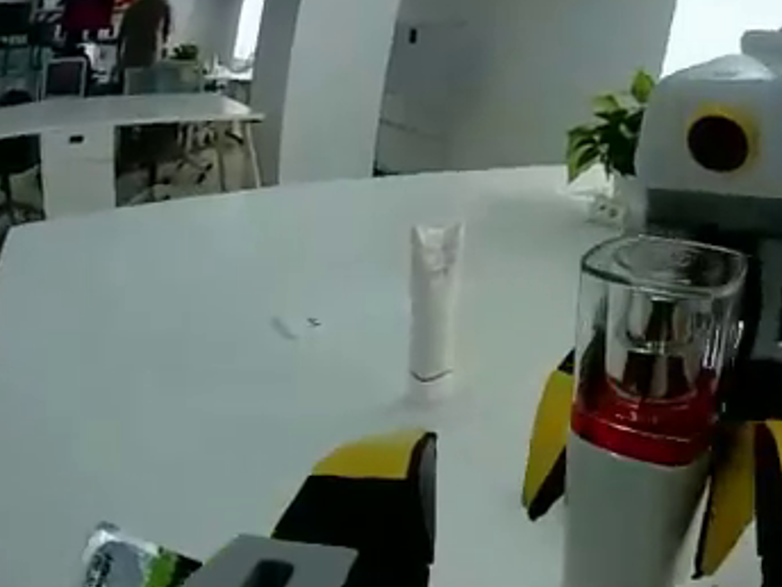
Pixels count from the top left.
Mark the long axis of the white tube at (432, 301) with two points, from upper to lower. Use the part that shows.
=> (439, 221) and (428, 381)
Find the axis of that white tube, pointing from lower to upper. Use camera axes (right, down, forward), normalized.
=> x=0.04, y=-0.90, z=-0.44
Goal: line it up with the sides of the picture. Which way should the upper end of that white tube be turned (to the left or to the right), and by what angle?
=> turn it 4° left
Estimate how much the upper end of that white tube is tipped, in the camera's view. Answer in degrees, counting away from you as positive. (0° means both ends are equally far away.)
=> -27
